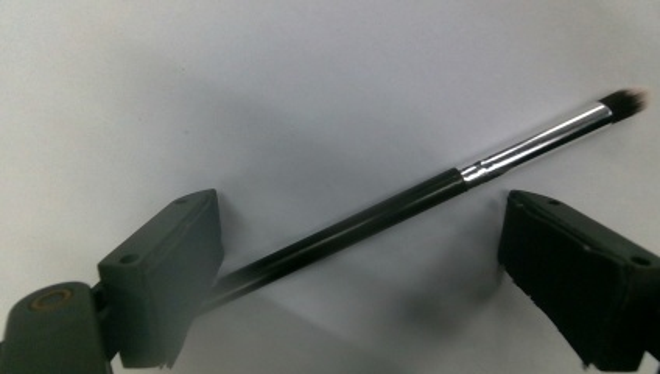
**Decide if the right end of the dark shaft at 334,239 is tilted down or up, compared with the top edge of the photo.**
Up.

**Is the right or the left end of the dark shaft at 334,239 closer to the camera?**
Right.

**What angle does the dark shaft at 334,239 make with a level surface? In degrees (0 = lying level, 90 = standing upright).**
1 degree.

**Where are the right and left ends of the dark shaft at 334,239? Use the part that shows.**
463,177 and 199,302

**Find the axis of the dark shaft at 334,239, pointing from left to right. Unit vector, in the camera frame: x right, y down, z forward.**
(0.89, -0.44, -0.09)

